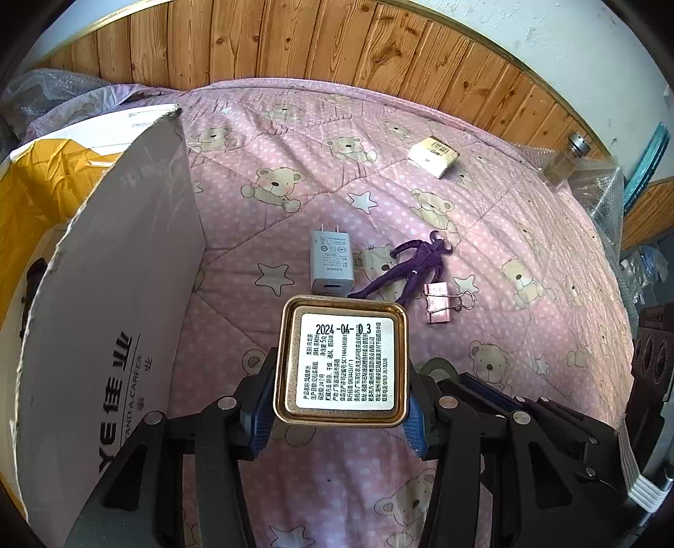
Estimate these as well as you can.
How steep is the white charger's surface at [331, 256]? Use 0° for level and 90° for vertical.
2 deg.
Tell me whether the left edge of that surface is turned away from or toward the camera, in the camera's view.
Toward.
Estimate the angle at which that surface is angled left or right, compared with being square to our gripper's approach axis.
13 deg right.
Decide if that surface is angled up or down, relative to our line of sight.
Up.
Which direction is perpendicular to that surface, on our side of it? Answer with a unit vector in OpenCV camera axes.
x=0.18, y=-0.49, z=-0.85
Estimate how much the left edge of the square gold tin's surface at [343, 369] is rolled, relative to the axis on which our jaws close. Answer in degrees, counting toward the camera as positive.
6
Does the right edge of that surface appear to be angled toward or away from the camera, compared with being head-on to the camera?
Away.
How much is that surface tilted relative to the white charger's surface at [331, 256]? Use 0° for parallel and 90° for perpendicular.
5 deg.
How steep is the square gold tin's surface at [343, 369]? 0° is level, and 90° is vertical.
7 deg.
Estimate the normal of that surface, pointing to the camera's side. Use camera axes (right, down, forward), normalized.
x=0.12, y=-0.44, z=-0.89
